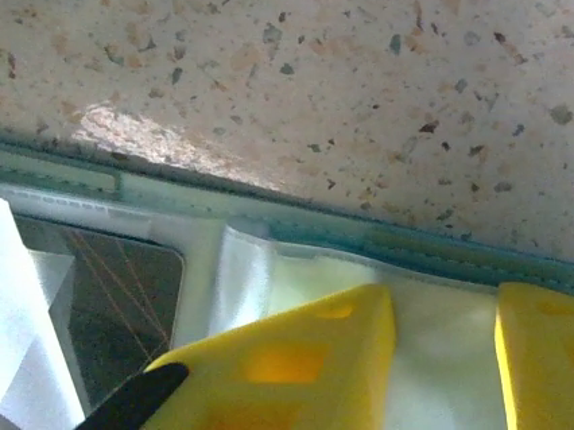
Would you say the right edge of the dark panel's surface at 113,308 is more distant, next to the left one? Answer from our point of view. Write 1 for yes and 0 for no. 0
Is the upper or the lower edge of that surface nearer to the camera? upper
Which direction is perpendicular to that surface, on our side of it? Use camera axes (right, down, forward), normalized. x=-0.20, y=0.37, z=-0.91
